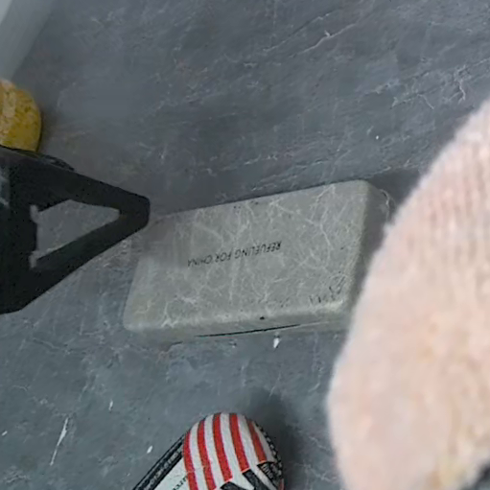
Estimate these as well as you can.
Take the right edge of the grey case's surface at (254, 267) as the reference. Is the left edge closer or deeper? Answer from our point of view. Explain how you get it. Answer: Normal (right, down, forward): x=-0.69, y=-0.38, z=-0.62
Result: deeper
